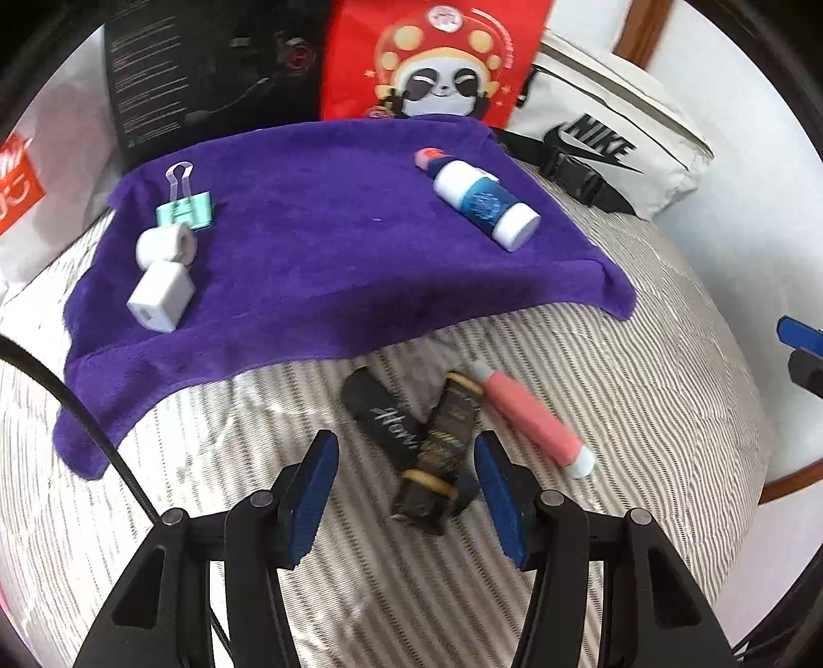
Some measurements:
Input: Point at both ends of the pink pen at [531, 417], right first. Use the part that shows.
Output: [589, 473] and [471, 361]
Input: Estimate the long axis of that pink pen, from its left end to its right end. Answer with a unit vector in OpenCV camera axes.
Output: [0.72, 0.65, -0.23]
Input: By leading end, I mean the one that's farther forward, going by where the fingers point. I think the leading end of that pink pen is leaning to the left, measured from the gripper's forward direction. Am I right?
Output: Yes
